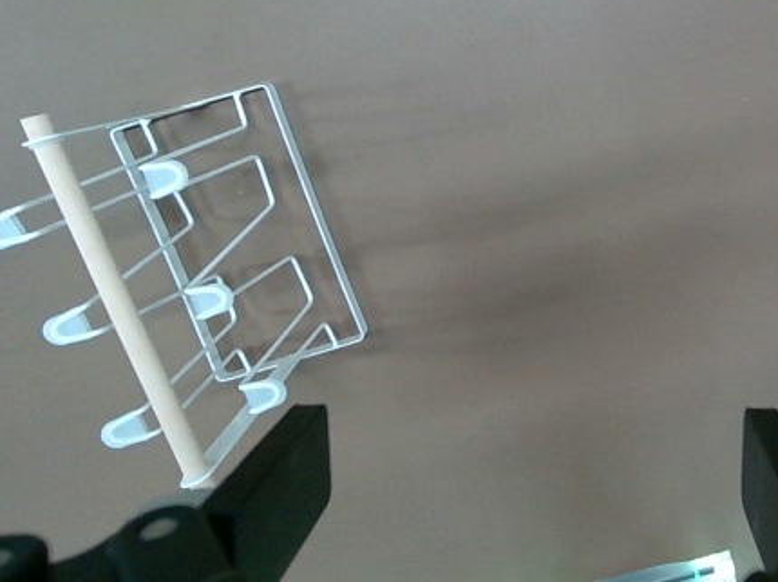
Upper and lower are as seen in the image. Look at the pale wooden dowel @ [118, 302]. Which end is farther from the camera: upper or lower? lower
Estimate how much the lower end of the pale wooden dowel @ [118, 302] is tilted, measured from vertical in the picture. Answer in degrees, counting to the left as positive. -25
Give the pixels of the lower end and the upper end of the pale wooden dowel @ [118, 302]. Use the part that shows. [202, 482] and [32, 116]
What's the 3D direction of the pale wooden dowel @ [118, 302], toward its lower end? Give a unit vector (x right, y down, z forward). [0.34, 0.89, 0.31]
